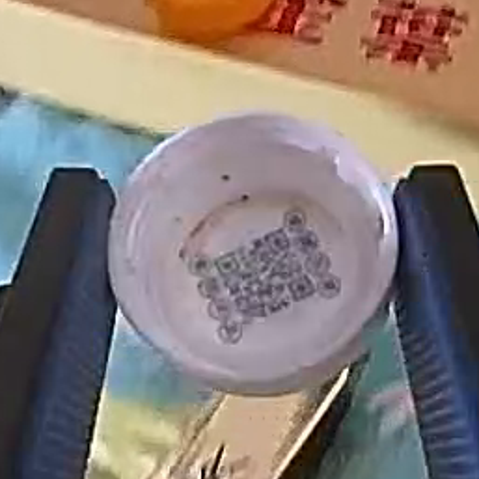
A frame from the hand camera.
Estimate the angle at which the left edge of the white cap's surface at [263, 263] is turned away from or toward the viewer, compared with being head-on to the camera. 7° away from the viewer
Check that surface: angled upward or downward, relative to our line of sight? upward
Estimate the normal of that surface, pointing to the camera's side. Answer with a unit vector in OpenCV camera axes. x=-0.15, y=-0.17, z=-0.97
